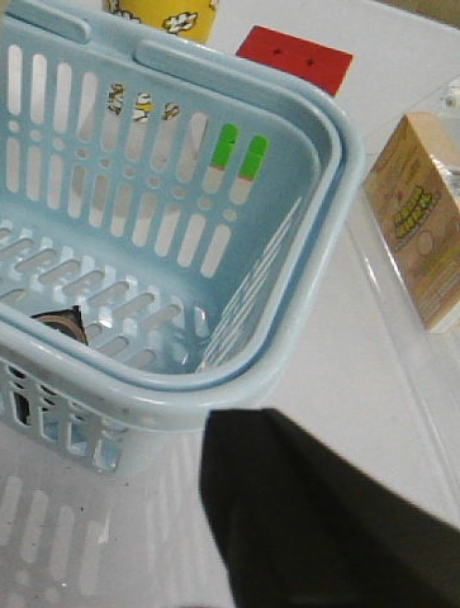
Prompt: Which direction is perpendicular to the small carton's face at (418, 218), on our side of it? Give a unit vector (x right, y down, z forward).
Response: [-0.94, 0.00, -0.33]

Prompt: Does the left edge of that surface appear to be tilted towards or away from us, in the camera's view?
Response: Away from us

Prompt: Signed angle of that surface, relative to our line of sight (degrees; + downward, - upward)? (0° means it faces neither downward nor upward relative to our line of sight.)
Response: -3

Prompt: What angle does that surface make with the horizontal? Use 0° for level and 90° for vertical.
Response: 89 degrees

